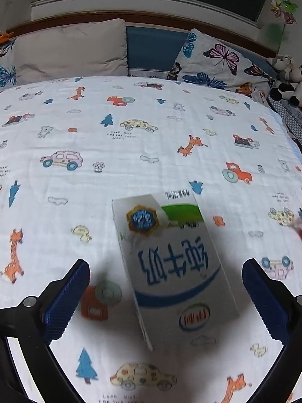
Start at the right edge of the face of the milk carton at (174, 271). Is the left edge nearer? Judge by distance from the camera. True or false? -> true
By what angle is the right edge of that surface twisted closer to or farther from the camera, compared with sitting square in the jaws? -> 8° farther from the camera
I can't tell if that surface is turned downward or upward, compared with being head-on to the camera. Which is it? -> upward
